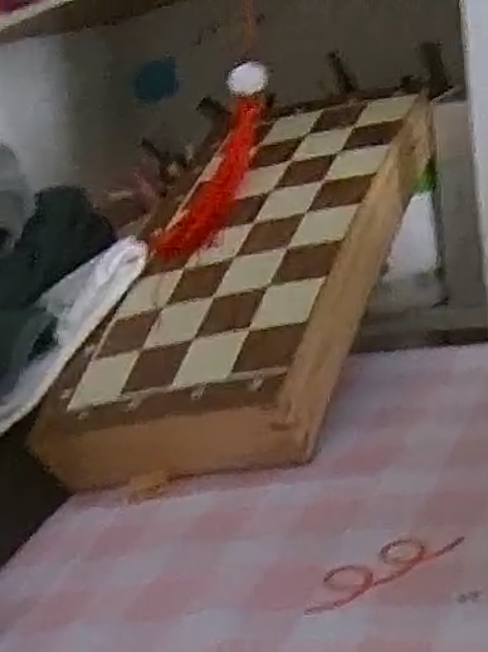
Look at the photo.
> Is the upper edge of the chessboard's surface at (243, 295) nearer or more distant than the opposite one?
More distant
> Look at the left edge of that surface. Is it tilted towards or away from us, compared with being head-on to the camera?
Away from us
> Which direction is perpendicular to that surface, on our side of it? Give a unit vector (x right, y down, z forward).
x=-0.39, y=-0.72, z=-0.58
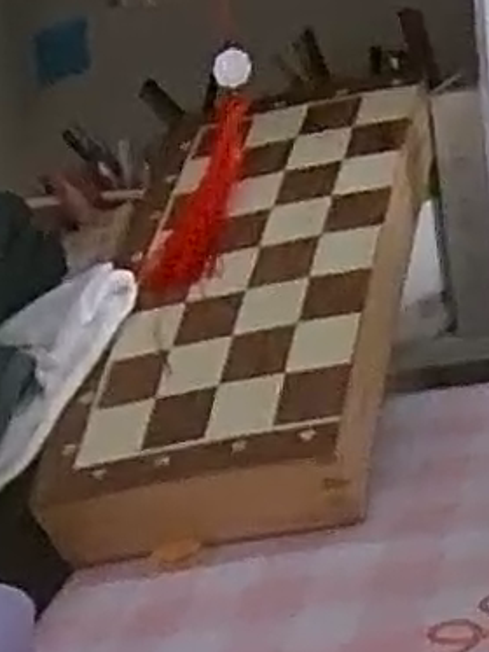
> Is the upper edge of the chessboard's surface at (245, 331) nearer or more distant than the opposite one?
More distant
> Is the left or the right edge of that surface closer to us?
The right edge
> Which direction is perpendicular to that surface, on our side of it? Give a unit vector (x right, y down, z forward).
x=-0.32, y=-0.72, z=-0.61
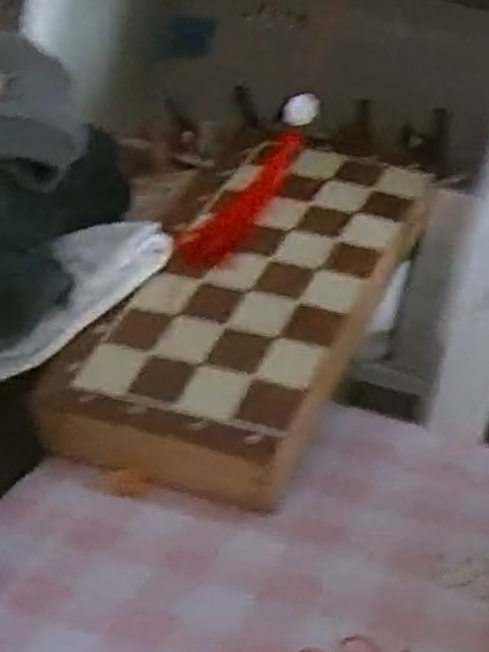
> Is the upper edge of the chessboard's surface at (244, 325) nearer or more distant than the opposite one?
More distant
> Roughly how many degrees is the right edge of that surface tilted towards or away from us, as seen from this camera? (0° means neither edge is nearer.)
4 degrees towards us
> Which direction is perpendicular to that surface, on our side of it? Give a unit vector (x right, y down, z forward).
x=-0.05, y=-0.72, z=-0.69
